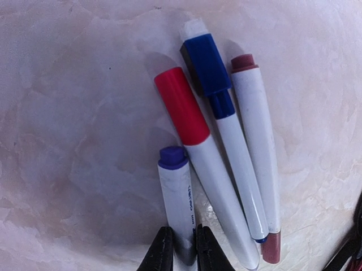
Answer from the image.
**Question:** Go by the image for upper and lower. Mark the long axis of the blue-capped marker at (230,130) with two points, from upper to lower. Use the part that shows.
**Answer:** (187,22) and (262,242)

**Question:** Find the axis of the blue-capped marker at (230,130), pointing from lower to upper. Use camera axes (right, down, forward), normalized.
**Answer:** x=-0.38, y=-0.89, z=-0.26

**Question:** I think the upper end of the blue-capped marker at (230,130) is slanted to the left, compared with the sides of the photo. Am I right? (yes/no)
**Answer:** yes

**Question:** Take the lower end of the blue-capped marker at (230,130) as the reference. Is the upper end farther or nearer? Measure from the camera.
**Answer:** nearer

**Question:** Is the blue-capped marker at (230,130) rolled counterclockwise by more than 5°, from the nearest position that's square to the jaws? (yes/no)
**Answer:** yes

